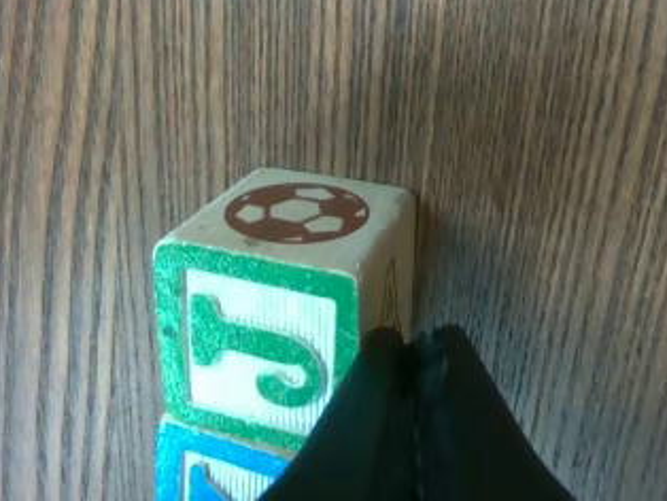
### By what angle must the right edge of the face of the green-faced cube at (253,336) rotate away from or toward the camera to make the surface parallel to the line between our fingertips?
Turn it 13° away from the camera

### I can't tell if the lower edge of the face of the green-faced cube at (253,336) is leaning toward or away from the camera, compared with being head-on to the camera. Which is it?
Away

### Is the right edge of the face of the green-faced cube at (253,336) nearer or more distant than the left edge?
Nearer

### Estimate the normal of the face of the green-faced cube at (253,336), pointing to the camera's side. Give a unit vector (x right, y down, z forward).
x=-0.33, y=0.41, z=-0.85

